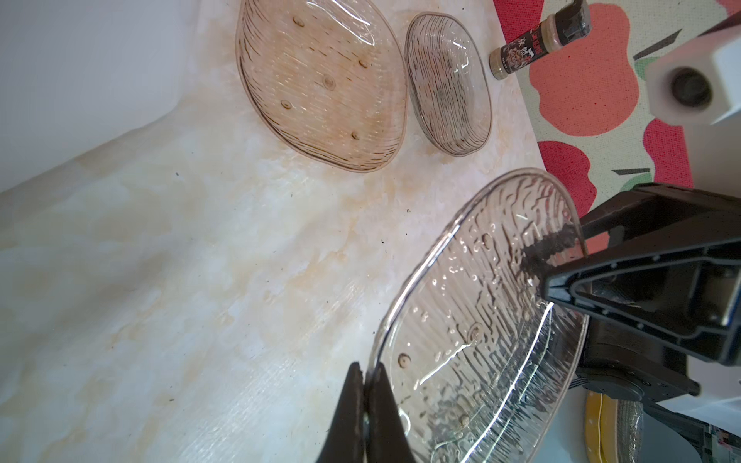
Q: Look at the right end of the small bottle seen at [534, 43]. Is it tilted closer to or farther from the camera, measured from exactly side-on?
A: closer
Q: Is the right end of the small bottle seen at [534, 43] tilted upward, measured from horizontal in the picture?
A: yes
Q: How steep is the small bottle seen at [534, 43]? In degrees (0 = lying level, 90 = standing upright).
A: 89 degrees
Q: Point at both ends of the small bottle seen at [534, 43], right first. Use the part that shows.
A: [589, 13] and [490, 68]
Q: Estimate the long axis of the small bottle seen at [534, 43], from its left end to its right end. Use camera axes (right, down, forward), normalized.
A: (0.61, -0.04, -0.79)
